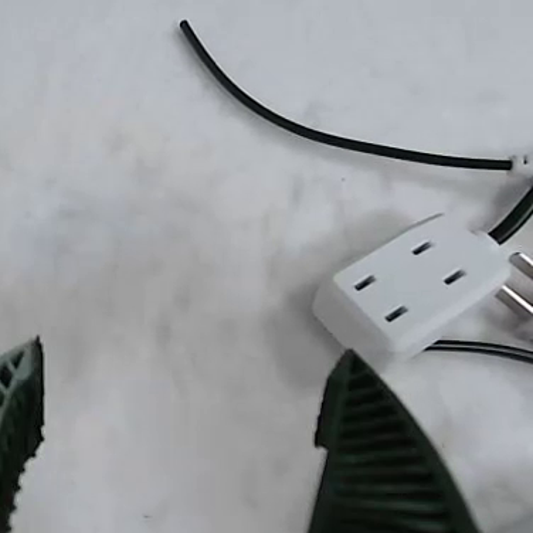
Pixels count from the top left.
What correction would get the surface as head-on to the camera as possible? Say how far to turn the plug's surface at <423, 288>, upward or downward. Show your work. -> Normal (right, down, forward): (0.04, -0.53, -0.85)
Result: Turn it downward by 31°.
